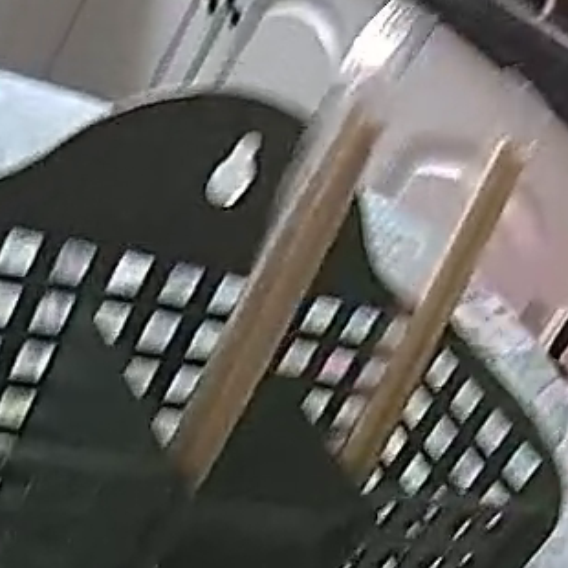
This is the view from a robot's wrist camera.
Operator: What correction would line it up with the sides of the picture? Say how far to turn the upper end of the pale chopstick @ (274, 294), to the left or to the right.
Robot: turn it to the left by 27°
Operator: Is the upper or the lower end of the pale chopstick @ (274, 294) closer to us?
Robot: the upper end
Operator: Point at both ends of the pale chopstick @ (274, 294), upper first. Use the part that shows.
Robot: (370, 108) and (180, 481)
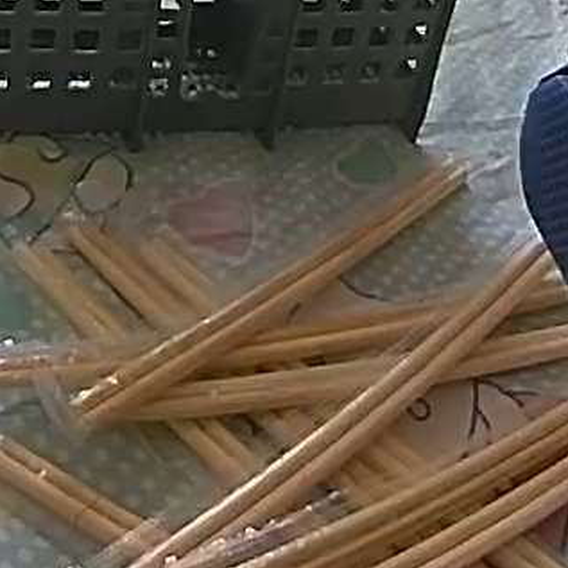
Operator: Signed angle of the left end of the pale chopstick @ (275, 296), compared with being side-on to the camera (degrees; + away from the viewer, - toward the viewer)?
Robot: -48
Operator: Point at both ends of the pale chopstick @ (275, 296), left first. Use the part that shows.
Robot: (79, 412) and (462, 168)
